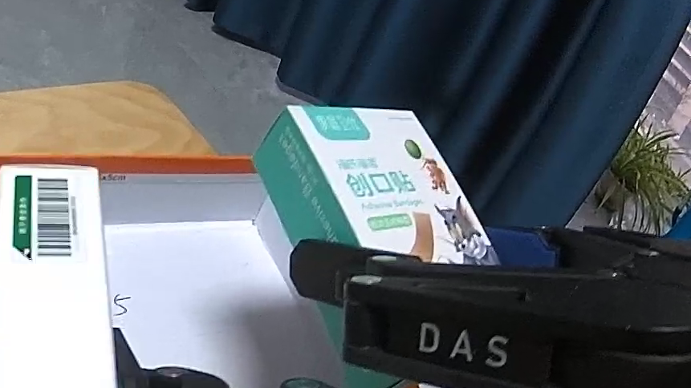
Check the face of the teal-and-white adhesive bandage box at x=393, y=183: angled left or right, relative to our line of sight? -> right
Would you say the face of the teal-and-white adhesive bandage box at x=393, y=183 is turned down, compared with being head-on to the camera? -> no
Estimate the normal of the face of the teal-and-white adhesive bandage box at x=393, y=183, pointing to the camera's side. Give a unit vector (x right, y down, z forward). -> [0.50, -0.61, -0.61]
